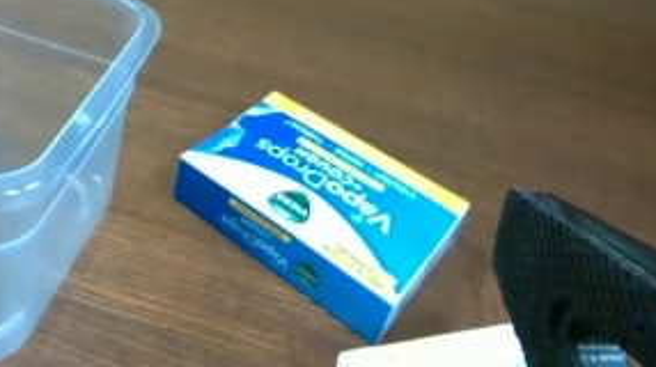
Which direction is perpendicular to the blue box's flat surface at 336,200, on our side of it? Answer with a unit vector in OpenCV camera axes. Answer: x=0.24, y=-0.72, z=-0.65
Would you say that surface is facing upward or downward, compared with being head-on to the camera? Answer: Up.
